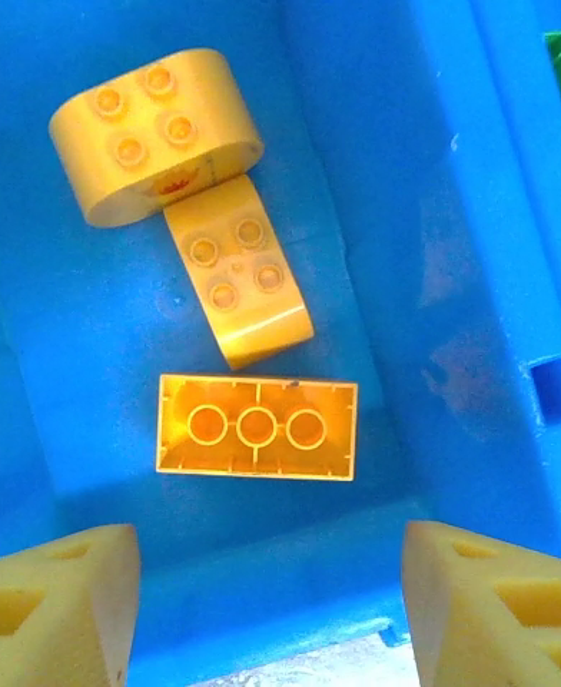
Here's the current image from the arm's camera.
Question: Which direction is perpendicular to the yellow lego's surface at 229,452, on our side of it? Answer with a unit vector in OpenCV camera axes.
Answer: [-0.01, -0.03, -1.00]

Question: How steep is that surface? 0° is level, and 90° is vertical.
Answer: 3°

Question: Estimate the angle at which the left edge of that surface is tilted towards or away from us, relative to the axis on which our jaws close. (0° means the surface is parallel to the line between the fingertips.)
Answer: away by 2°

